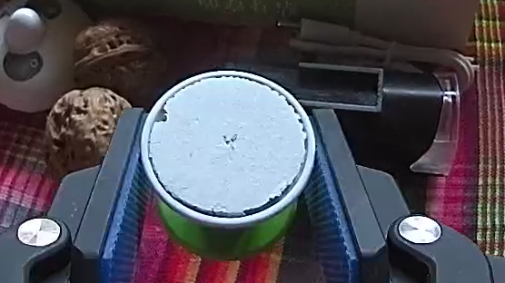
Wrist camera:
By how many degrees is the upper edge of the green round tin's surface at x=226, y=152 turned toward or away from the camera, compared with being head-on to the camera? 21° away
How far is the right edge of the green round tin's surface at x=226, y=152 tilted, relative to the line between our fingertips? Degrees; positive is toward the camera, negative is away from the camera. 4
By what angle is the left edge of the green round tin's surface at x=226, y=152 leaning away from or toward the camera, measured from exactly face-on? 3° away
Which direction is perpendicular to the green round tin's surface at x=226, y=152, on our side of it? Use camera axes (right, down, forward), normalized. x=-0.01, y=-0.37, z=-0.93
